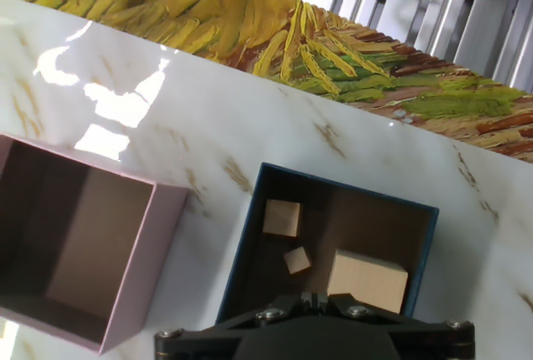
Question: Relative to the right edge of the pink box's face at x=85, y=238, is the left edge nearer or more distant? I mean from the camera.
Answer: More distant

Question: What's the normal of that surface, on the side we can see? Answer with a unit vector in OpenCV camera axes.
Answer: [-0.17, -0.07, -0.98]

